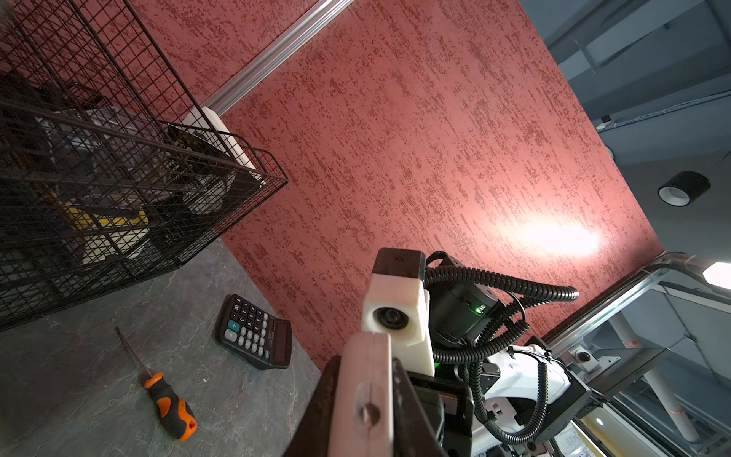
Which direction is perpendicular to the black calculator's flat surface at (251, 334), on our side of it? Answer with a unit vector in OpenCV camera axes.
x=0.72, y=-0.68, z=-0.13
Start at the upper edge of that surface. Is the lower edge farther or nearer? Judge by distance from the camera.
nearer
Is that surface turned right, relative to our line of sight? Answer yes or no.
yes
